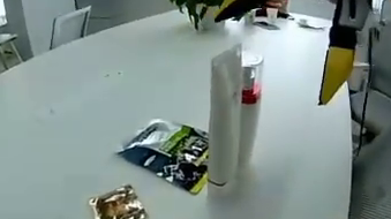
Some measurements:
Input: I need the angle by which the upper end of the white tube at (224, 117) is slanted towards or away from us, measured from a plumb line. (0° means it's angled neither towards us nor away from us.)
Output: away from us by 1 degree
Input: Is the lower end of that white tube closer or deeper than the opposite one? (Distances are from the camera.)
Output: deeper
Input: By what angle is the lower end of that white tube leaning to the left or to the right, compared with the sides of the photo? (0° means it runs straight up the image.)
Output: to the left by 3 degrees
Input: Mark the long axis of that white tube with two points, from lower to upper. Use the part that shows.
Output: (219, 189) and (227, 44)
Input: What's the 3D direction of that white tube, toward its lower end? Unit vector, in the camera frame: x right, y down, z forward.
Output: [0.02, 0.87, 0.50]
